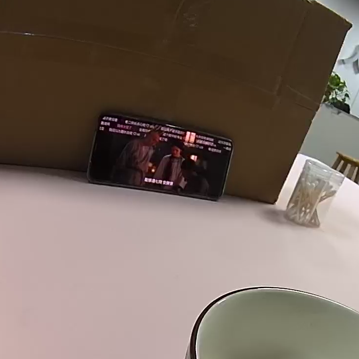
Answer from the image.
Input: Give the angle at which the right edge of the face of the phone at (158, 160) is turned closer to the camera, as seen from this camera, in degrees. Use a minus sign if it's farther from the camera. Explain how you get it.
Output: Normal (right, down, forward): [0.29, 0.02, -0.96]
Result: -14
